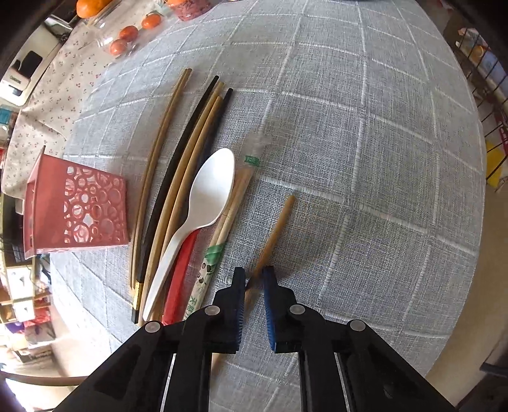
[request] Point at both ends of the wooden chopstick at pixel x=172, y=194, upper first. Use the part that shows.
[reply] x=222, y=82 and x=143, y=313
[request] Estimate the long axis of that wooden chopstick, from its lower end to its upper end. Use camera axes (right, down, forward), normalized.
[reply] [0.35, -0.94, 0.02]
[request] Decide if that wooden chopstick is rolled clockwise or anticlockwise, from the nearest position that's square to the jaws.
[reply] Clockwise.
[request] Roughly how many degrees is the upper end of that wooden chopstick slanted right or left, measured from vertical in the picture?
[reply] Right by 19°.
